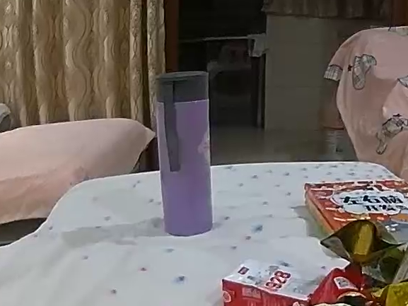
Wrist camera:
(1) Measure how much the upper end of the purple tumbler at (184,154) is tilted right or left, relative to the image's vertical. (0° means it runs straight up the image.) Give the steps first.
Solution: Ends: upper (182,72); lower (189,235)
Result: 2° left
